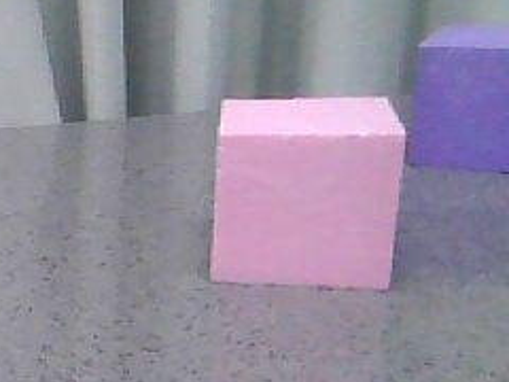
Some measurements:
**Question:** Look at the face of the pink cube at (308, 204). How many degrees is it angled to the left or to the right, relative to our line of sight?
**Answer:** Right by 2 degrees.

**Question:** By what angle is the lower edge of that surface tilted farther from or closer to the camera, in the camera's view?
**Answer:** Farther by 18 degrees.

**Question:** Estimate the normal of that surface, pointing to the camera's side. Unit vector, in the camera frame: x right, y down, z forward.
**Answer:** x=0.00, y=0.30, z=-0.95

